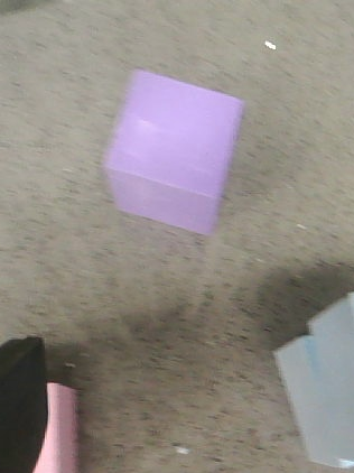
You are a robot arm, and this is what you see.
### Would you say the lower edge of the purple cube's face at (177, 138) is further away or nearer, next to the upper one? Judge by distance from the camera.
nearer

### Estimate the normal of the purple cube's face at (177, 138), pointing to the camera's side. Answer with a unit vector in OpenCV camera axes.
(0.02, -0.30, -0.95)

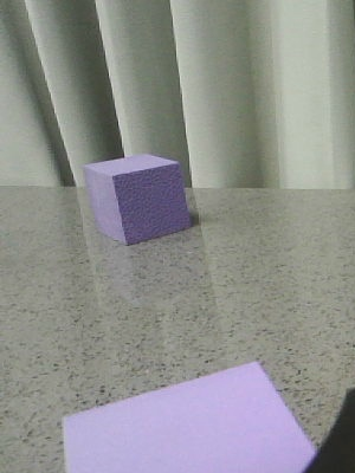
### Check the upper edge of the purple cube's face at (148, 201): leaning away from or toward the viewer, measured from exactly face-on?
toward

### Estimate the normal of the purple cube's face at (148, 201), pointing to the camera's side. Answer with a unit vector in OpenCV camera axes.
(0.49, 0.19, -0.85)

